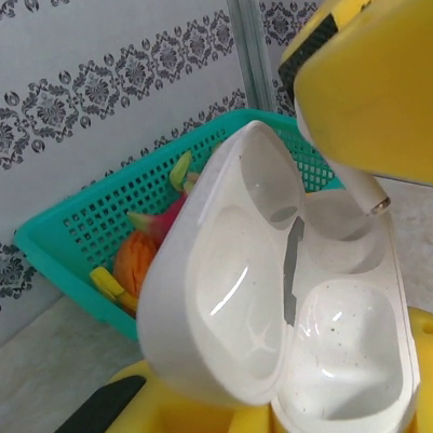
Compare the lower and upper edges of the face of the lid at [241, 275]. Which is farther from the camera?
the upper edge
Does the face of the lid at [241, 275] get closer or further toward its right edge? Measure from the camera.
further
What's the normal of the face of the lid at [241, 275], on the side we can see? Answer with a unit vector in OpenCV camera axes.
(0.73, -0.42, -0.54)
